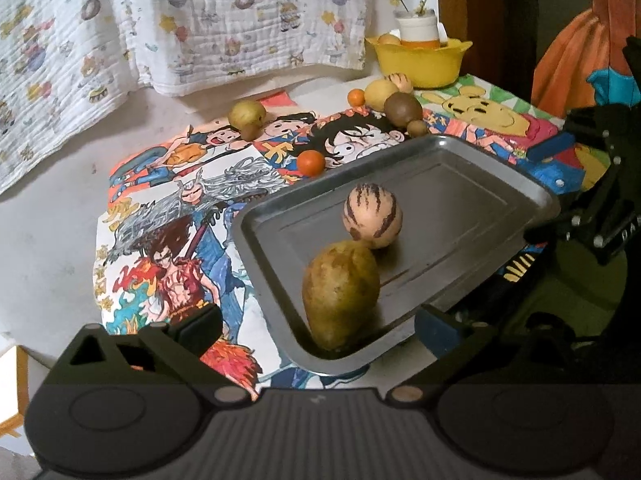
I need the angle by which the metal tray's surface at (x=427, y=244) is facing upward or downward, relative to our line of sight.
upward by 43 degrees
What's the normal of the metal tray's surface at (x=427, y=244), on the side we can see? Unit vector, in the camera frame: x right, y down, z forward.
(-0.12, -0.68, -0.72)
